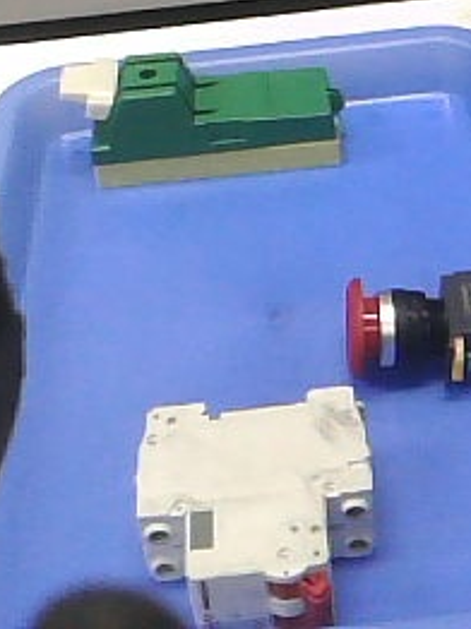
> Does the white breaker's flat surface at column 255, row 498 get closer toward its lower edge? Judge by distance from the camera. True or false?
true
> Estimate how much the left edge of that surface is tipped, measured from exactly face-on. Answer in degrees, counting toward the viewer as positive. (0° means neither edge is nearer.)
-6
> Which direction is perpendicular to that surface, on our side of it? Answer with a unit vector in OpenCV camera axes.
(-0.10, -0.68, -0.73)
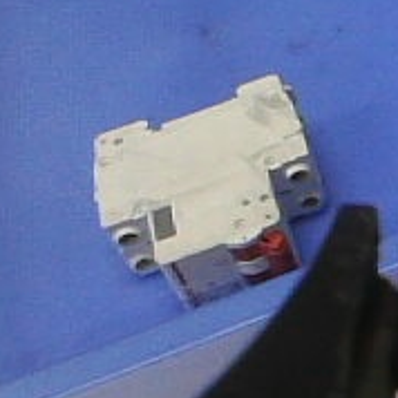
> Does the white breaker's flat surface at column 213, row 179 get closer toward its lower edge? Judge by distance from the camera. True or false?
true
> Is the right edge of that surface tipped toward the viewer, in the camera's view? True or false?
true
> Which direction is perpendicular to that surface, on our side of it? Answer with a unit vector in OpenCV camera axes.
(-0.29, -0.54, -0.79)
